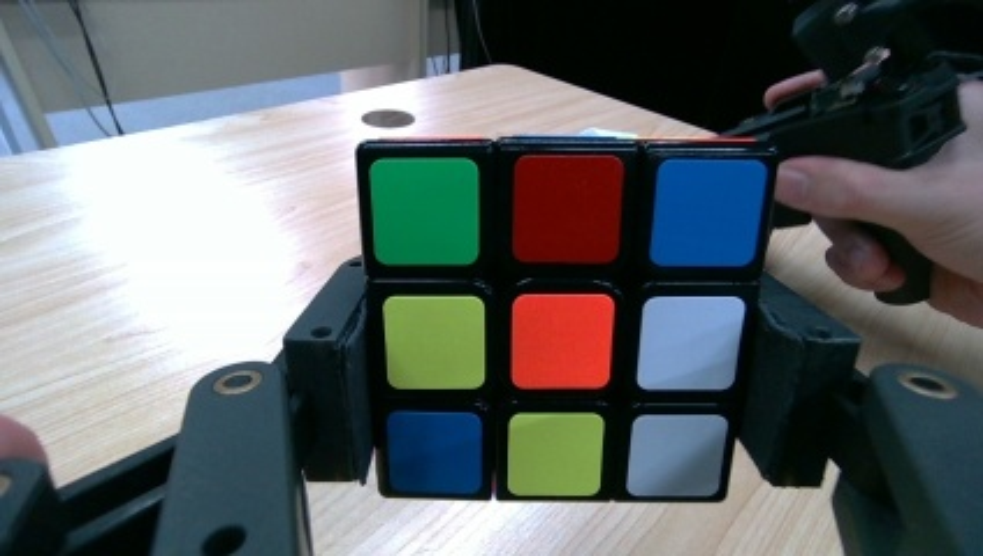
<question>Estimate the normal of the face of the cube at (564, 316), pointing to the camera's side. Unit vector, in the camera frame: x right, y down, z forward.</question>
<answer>x=-0.04, y=0.20, z=-0.98</answer>
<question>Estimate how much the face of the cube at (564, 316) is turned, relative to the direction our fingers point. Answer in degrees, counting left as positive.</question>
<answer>2</answer>
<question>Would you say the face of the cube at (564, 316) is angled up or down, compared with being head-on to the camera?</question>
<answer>down</answer>
